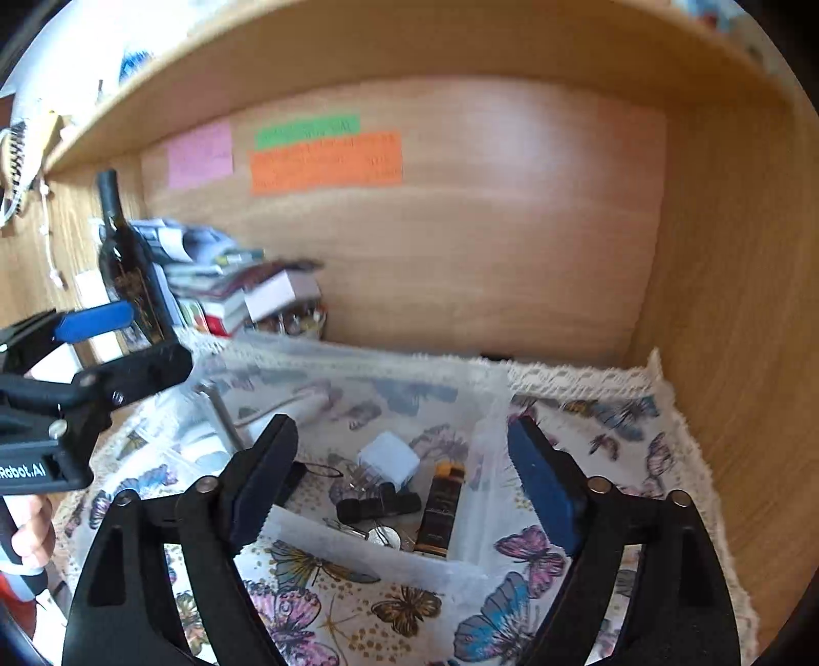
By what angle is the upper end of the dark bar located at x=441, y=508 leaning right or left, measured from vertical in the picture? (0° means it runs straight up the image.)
13 degrees right

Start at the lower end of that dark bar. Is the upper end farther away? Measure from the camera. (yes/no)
yes

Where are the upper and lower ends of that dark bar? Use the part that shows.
x=450, y=461 and x=430, y=555

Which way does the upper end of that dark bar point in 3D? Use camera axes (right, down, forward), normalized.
x=0.23, y=-0.51, z=0.83

